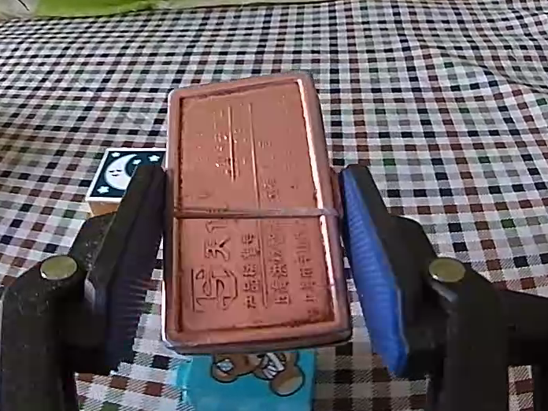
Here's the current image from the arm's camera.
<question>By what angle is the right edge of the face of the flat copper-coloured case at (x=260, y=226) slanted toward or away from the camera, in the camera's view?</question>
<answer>5° toward the camera.</answer>
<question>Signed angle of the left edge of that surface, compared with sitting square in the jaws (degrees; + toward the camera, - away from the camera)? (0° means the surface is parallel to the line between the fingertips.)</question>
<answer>-6</answer>
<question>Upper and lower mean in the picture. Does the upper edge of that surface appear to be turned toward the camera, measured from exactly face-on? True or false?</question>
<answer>False.</answer>
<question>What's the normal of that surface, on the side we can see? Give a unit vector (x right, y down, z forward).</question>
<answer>x=-0.06, y=-0.41, z=-0.91</answer>
